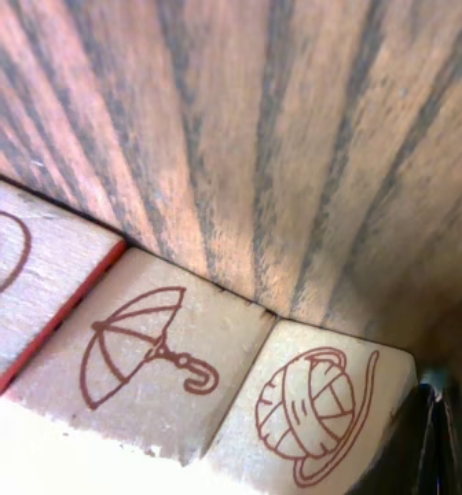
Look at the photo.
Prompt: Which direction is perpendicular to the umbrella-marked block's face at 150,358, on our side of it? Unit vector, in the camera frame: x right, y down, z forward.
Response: [0.05, -0.34, -0.94]

